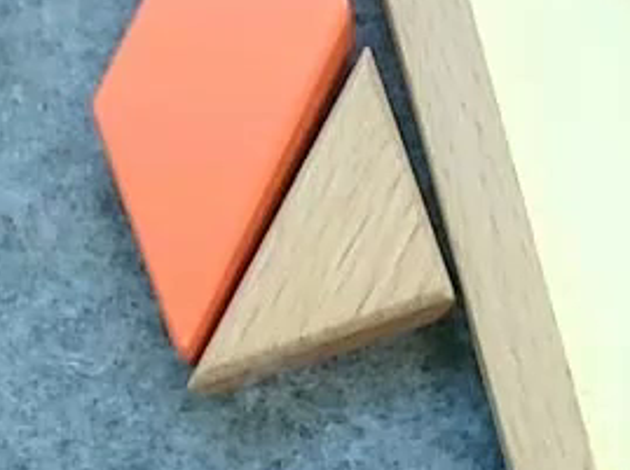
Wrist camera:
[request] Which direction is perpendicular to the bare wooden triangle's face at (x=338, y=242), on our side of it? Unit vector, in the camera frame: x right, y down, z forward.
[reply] [-0.14, -0.39, -0.91]
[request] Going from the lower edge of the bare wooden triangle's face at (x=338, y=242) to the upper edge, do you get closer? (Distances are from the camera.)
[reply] No
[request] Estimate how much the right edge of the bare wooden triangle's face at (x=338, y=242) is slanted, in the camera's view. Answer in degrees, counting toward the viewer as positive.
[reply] 8
